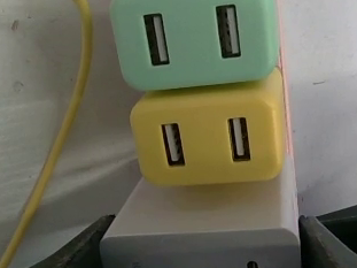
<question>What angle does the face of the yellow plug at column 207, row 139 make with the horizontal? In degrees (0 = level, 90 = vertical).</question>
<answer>50°</answer>
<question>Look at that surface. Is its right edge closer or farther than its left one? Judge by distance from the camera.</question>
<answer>closer</answer>
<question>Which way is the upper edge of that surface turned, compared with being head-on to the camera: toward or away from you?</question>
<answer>toward</answer>
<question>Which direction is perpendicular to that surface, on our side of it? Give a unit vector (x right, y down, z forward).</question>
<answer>[-0.23, 0.33, -0.92]</answer>
